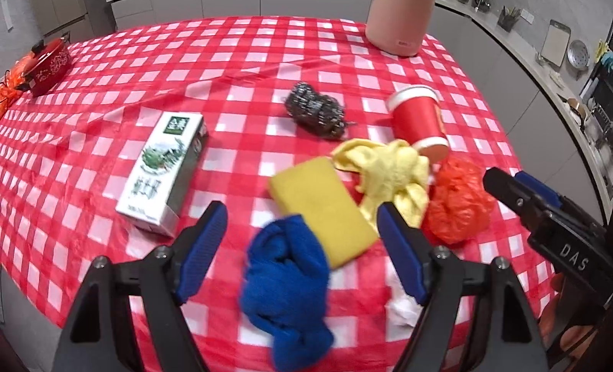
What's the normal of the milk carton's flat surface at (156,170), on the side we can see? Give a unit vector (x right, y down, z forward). [0.12, -0.50, -0.86]
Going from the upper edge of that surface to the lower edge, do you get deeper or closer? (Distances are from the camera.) closer
